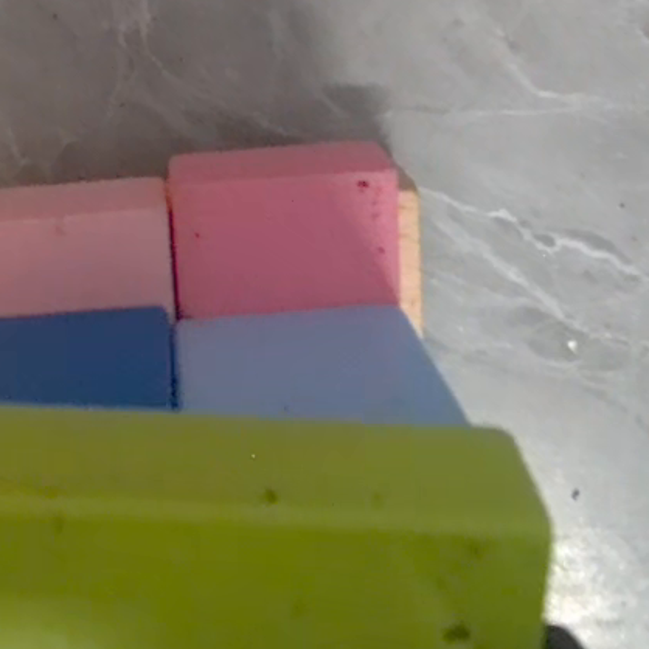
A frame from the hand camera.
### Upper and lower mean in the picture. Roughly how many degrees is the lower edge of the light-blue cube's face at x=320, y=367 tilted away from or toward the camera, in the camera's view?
toward by 59 deg

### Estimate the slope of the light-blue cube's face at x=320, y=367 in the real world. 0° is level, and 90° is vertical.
84 deg

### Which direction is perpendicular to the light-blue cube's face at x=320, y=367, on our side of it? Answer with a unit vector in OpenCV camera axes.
(-0.02, -0.87, -0.49)

